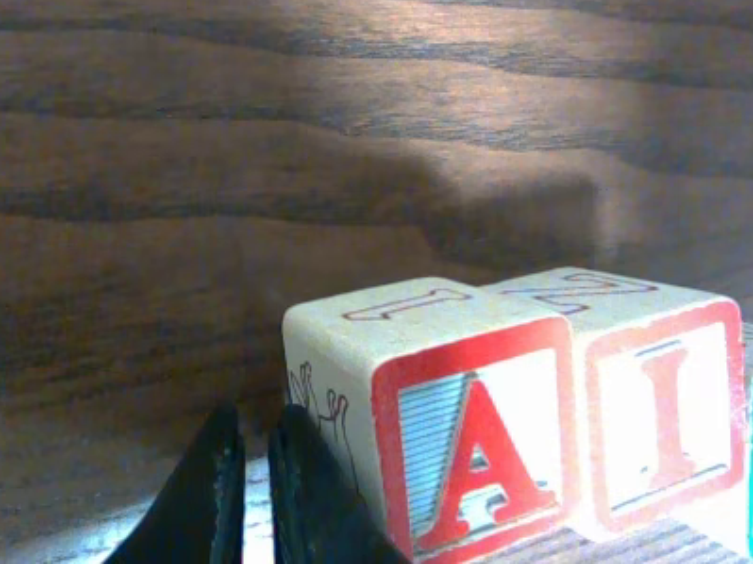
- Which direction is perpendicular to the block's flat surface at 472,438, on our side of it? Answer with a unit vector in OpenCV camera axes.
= x=0.46, y=0.14, z=-0.88
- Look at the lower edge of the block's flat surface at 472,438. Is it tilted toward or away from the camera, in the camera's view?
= Away from the camera
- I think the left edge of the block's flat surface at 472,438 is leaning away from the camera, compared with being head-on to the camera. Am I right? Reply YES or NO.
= NO
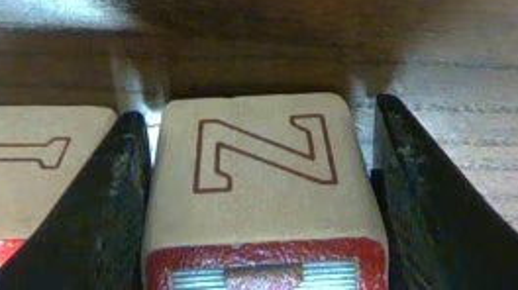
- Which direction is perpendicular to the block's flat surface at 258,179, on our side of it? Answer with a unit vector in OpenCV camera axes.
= x=-0.02, y=-0.78, z=-0.63
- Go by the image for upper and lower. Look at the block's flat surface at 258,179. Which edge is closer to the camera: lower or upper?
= The lower edge
